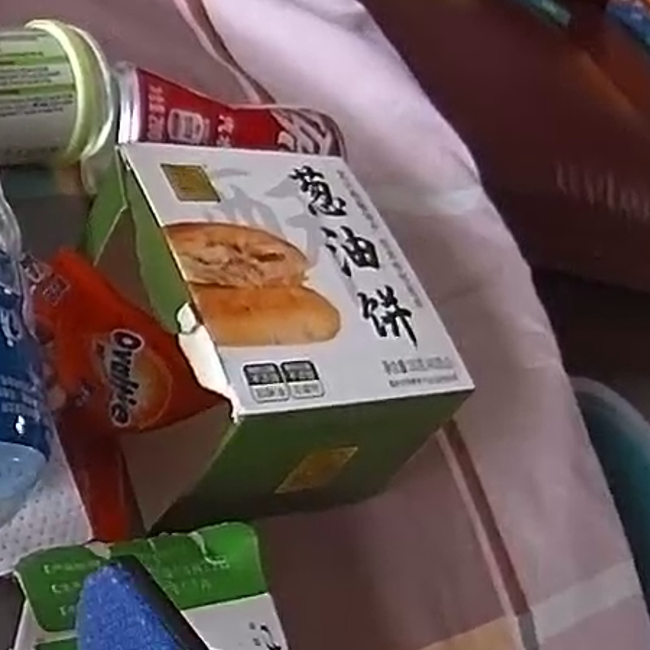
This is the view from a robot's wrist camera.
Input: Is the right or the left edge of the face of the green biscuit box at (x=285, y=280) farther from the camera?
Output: right
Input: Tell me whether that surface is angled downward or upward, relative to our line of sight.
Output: up
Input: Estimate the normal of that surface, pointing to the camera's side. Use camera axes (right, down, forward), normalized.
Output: x=0.51, y=-0.61, z=-0.61
